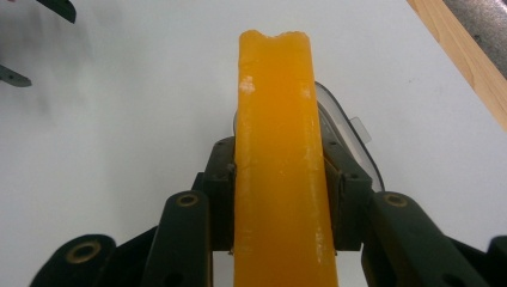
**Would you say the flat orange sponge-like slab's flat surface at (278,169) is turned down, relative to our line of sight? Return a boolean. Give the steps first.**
Normal (right, down, forward): (-0.05, -0.35, -0.93)
Result: false

